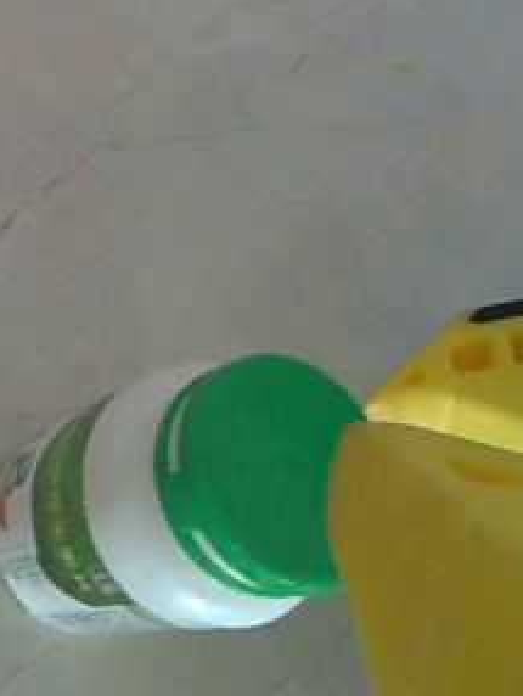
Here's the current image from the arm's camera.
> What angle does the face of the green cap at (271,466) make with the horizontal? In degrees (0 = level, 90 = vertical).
3°
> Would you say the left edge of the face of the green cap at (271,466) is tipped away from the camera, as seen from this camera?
no
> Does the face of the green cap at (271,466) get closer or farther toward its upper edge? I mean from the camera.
farther
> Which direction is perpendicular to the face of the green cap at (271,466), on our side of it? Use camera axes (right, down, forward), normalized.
[0.49, -0.32, -0.81]
